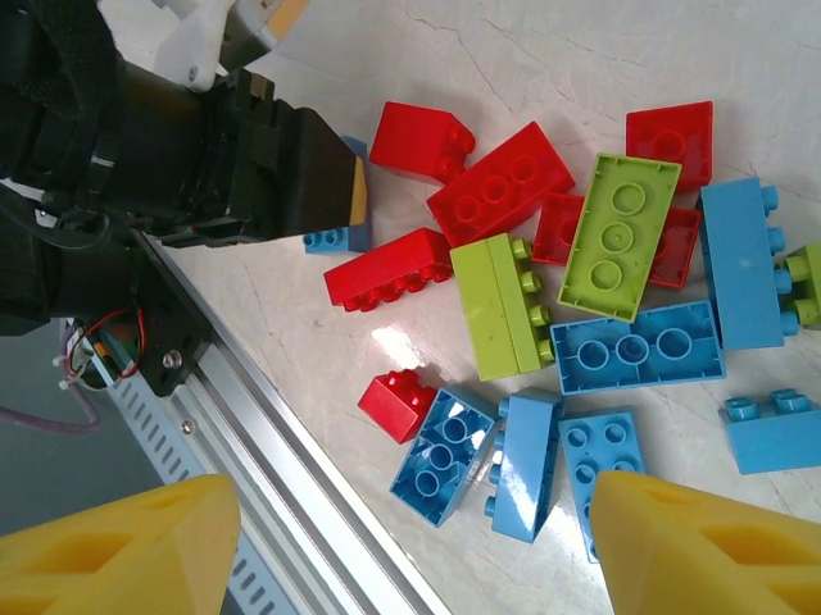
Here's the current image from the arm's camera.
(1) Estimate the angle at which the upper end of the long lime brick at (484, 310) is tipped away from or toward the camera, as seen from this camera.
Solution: Away from the camera by 5°
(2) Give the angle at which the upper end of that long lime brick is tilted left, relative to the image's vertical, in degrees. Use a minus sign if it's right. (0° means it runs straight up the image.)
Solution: 13
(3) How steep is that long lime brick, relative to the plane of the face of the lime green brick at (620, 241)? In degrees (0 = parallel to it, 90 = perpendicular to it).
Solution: 2°
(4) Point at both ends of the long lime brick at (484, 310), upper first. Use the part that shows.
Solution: (468, 244) and (499, 377)
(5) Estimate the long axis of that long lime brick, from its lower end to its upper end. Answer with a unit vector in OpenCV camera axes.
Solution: [-0.21, -0.97, 0.12]
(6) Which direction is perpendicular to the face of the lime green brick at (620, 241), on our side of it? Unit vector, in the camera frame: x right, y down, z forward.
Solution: [-0.49, 0.04, -0.87]
